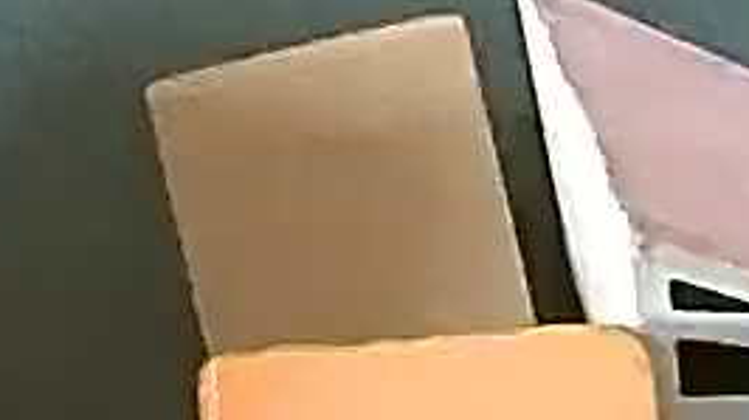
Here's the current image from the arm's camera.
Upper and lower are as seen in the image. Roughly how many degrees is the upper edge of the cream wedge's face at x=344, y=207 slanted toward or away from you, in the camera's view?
0 degrees.
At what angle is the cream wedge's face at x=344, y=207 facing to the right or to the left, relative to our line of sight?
4 degrees to the left.
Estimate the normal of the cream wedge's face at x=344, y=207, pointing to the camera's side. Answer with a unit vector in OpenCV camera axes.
(-0.05, 0.00, -1.00)
